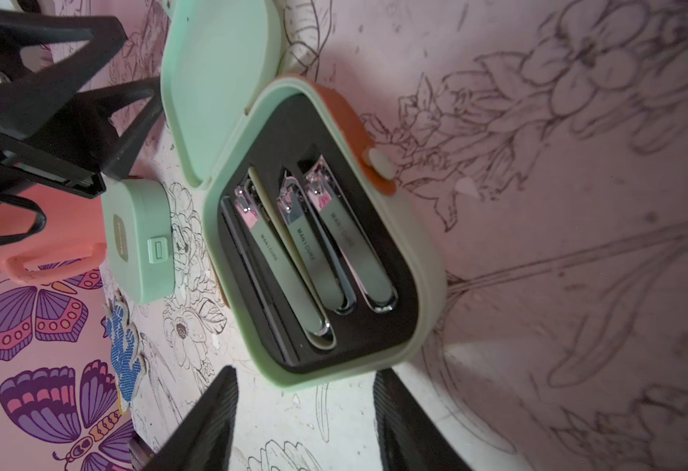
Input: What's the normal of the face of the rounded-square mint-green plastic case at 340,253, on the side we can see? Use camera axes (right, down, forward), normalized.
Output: [-0.52, 0.15, -0.84]
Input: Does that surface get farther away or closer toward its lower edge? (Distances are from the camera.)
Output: Farther away.
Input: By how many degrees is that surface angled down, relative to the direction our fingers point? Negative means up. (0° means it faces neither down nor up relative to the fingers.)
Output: -16
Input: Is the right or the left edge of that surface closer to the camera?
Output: The right edge.
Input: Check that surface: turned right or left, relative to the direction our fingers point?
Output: Left.
